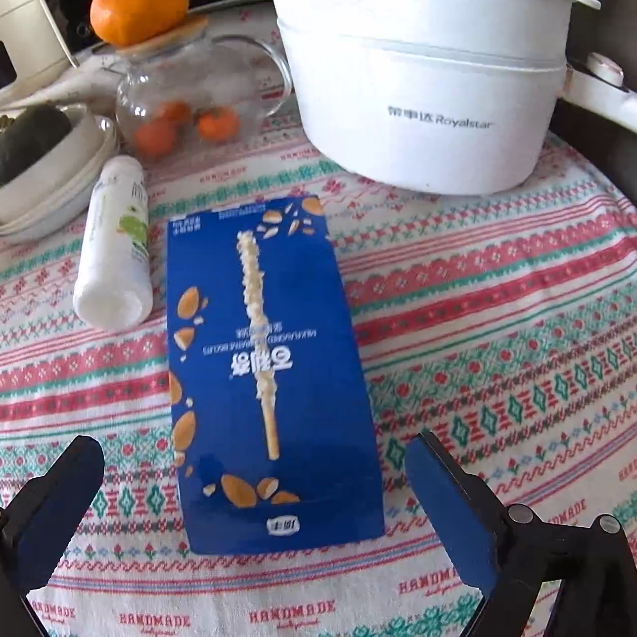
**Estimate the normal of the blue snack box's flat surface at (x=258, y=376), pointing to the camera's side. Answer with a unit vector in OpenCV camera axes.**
x=-0.01, y=-0.45, z=-0.89

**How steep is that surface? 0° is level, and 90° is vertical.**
4°

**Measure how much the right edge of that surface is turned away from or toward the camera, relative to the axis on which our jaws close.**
toward the camera by 10°

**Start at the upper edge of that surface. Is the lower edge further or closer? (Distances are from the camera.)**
closer

